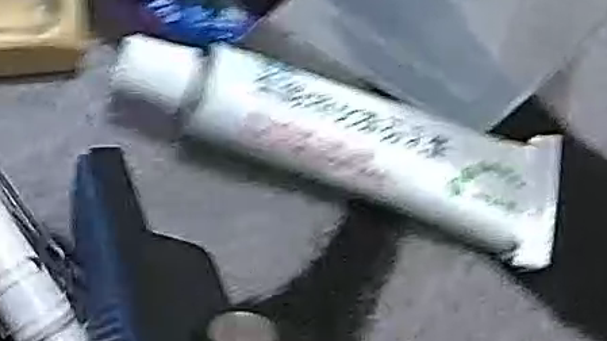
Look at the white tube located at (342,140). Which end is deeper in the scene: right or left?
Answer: The right end.
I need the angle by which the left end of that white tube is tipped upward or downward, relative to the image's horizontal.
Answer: 21° upward.
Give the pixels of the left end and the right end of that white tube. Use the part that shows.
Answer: (115,54) and (566,223)
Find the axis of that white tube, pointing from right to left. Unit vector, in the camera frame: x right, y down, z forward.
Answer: (-0.89, -0.33, -0.33)
